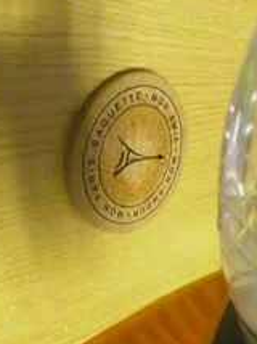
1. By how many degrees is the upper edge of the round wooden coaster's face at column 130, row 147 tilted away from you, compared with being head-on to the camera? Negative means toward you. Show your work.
Normal (right, down, forward): x=0.76, y=0.14, z=-0.63
Result: -10
